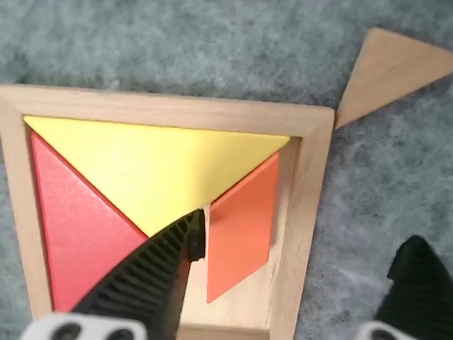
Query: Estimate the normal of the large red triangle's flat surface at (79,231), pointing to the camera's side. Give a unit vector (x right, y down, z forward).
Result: (-0.06, 0.36, -0.93)
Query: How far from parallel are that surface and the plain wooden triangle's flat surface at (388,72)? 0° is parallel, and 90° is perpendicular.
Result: 1°
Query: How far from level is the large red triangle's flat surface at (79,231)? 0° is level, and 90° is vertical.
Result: 2°
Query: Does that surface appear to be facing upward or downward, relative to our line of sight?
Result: Downward
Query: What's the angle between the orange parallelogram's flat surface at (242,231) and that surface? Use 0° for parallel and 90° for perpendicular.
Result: 2°
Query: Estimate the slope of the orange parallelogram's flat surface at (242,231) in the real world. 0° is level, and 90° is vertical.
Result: 2°
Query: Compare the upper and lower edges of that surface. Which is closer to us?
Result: The upper edge
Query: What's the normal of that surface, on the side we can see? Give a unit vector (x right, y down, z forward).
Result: (-0.03, 0.38, -0.92)
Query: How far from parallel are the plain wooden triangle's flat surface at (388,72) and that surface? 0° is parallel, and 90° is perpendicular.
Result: 3°
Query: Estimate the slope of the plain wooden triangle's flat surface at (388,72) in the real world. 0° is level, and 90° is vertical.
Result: 1°
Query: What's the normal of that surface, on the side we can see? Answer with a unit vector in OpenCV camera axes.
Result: (-0.05, 0.34, -0.94)
